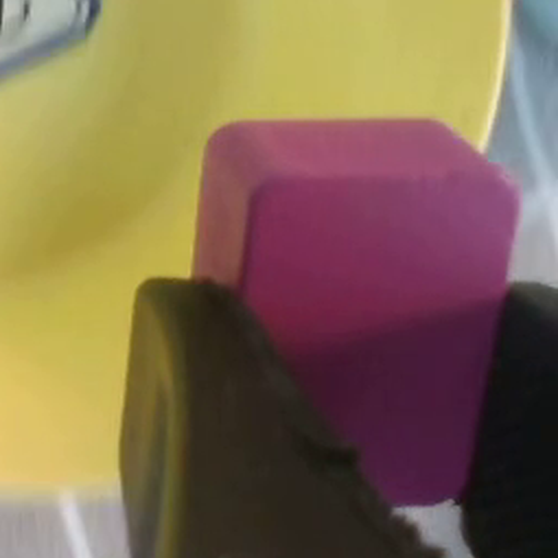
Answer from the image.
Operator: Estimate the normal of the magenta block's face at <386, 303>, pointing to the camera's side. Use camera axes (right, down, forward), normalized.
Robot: x=0.27, y=0.45, z=-0.85
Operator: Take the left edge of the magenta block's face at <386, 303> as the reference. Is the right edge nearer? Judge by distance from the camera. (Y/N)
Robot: N
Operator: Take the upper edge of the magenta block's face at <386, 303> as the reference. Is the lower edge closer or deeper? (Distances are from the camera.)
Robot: Deeper.
